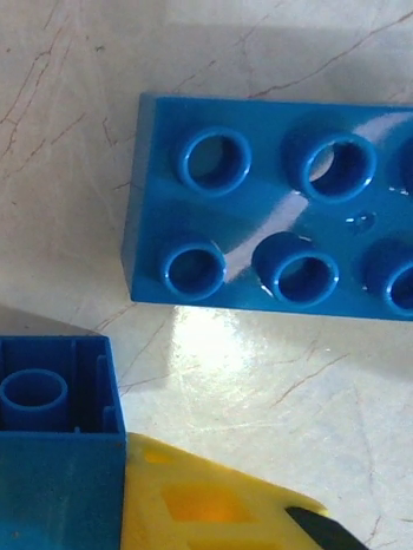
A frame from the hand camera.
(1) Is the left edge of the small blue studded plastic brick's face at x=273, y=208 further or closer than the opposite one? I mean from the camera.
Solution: closer
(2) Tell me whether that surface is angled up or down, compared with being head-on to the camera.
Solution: down
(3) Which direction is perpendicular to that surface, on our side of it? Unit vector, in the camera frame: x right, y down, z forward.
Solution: [0.24, 0.32, -0.92]
